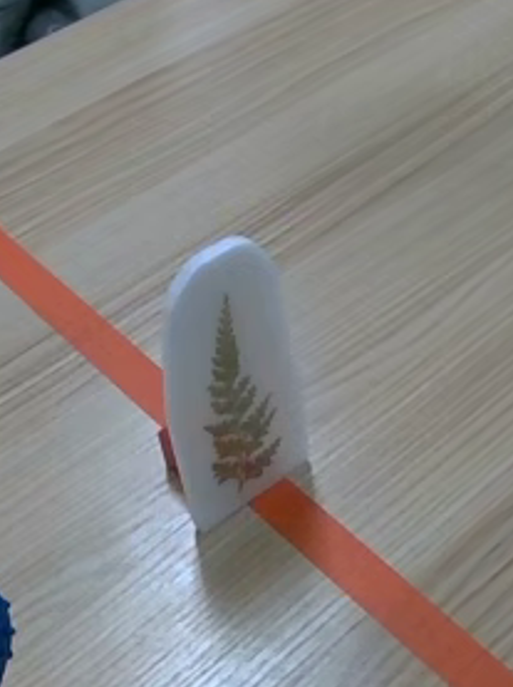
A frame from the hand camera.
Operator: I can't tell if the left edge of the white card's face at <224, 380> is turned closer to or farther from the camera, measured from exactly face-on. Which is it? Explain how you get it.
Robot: Normal (right, down, forward): x=0.55, y=0.46, z=-0.70
Result: closer
